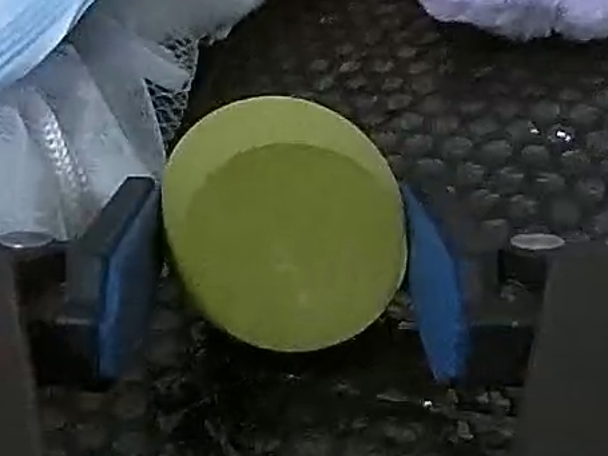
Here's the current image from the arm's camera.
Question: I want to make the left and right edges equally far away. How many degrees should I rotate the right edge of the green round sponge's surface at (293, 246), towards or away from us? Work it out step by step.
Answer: Normal (right, down, forward): (0.02, 0.30, -0.95)
Result: turn it 1° towards us

